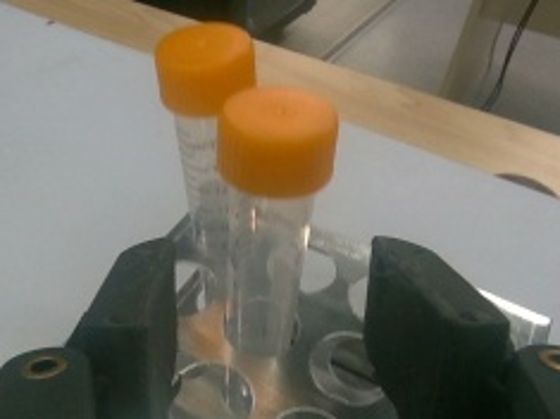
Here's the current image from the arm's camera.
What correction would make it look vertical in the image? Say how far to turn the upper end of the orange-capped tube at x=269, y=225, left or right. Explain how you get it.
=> Ends: upper x=284, y=90; lower x=254, y=353
Result: Turn it left by 6°.
